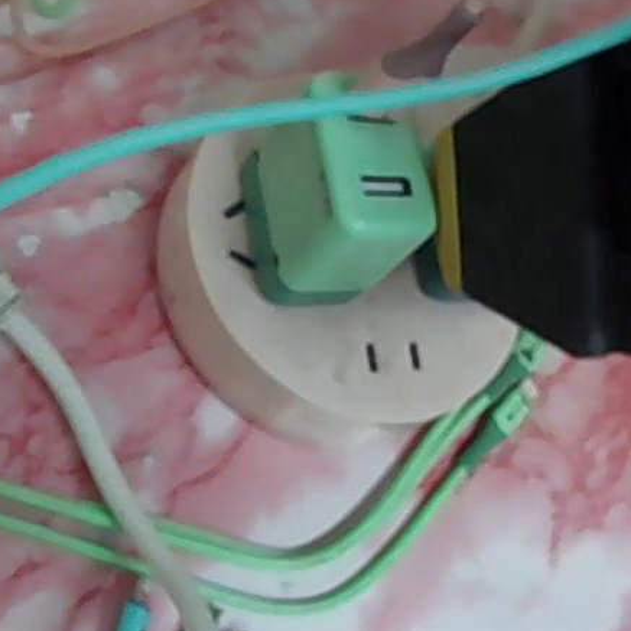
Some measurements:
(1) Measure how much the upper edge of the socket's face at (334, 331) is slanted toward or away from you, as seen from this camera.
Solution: 17° away from me.
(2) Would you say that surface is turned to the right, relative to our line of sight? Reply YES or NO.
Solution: YES
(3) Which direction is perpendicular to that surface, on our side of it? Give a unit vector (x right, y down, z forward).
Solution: x=0.40, y=-0.28, z=-0.87
